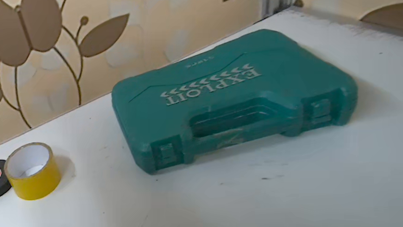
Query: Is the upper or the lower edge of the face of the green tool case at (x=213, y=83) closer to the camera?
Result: lower
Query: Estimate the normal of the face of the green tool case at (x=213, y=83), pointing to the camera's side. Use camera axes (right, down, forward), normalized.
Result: x=-0.07, y=-0.77, z=-0.63
